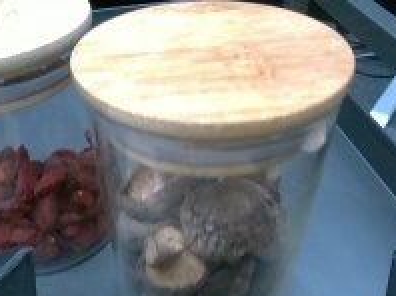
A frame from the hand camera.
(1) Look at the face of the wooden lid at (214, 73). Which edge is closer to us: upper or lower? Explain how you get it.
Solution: Normal (right, down, forward): x=0.01, y=-0.80, z=-0.60
Result: Lower.
